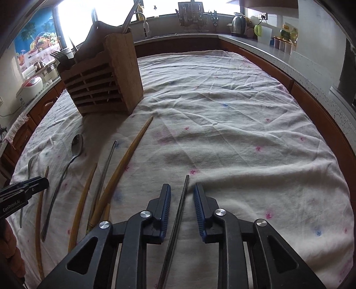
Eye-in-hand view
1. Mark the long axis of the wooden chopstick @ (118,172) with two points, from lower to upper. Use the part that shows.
(91,231) and (153,116)
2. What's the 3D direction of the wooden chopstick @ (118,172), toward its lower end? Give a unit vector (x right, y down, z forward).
x=-0.30, y=0.74, z=-0.60
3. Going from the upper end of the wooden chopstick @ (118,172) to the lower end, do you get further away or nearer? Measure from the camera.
Nearer
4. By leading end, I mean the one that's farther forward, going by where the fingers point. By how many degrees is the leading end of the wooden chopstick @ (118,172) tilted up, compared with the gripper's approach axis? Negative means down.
39
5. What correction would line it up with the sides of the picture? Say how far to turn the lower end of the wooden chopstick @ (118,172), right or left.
Turn it 28 degrees right
